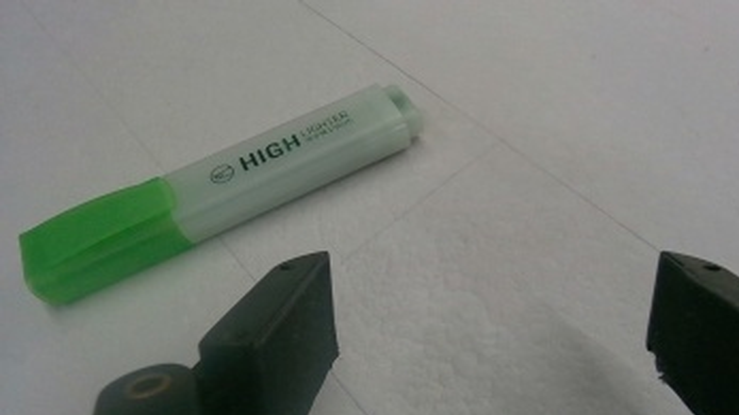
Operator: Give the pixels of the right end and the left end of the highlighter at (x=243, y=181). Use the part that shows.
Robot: (x=414, y=104) and (x=23, y=281)
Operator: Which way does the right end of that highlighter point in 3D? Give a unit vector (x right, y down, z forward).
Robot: [0.87, -0.45, 0.18]
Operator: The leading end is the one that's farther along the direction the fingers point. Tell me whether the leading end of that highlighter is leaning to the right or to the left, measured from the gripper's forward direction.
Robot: Right.
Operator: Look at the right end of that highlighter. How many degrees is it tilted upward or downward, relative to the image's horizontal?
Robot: 24° up.
